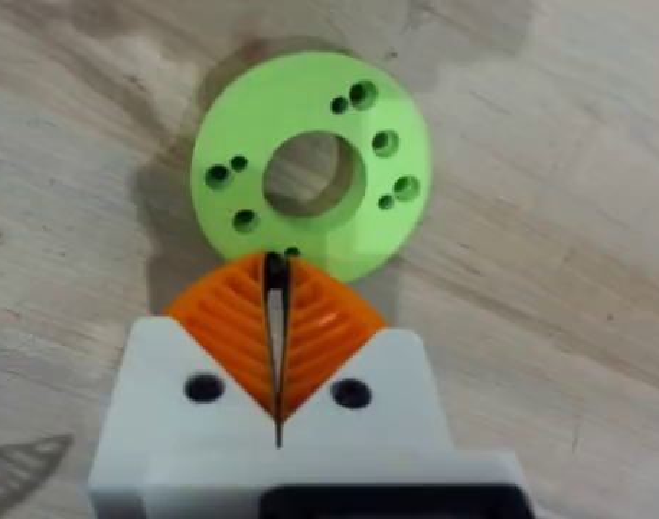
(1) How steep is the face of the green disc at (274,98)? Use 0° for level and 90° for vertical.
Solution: 1°.
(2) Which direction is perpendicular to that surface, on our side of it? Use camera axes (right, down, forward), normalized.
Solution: [0.22, 0.38, -0.90]
